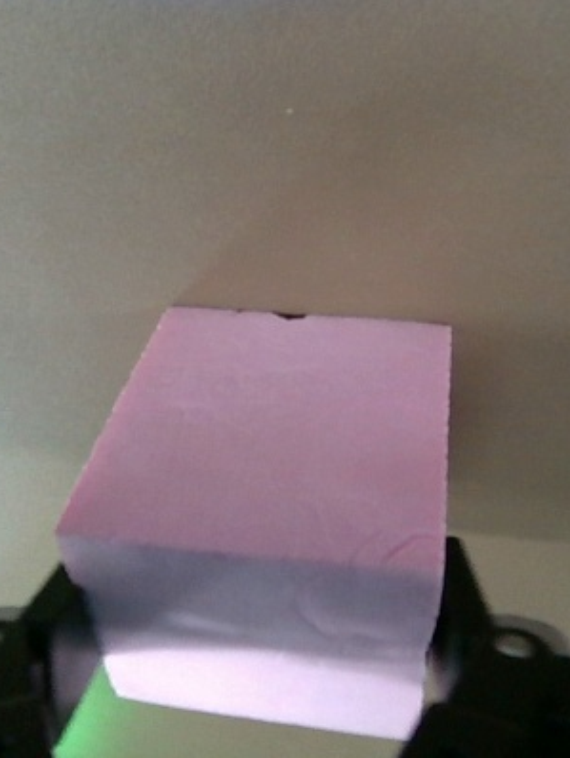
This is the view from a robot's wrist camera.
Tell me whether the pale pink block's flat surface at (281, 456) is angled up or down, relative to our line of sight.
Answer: up
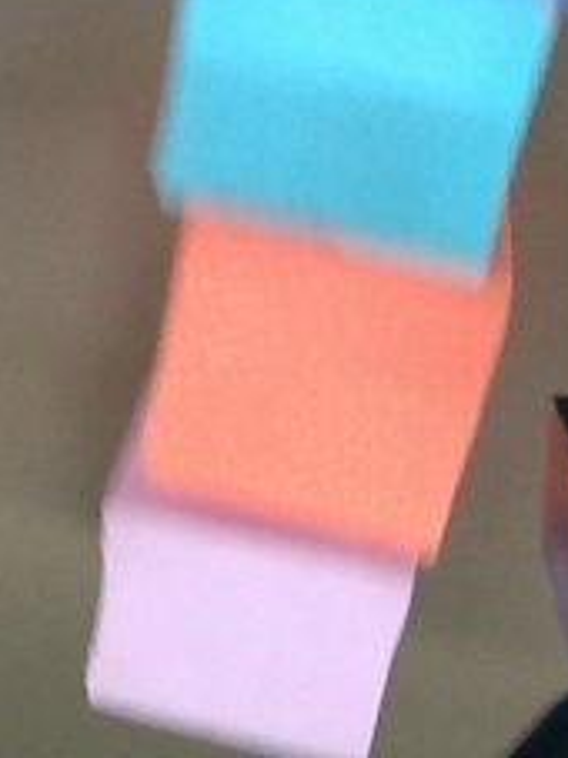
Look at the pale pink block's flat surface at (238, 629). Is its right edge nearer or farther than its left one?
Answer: nearer
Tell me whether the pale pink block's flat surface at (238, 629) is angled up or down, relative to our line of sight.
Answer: down
